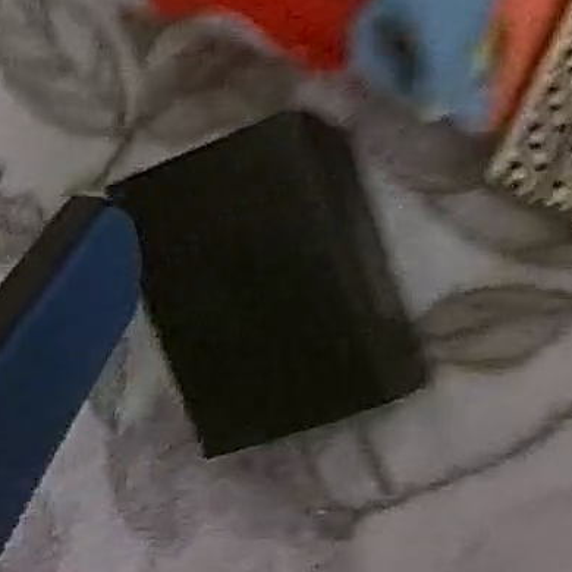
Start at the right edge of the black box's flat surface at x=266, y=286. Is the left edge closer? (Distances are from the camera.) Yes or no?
no
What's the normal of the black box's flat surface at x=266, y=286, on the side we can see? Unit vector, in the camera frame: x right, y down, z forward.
(-0.39, 0.03, -0.92)
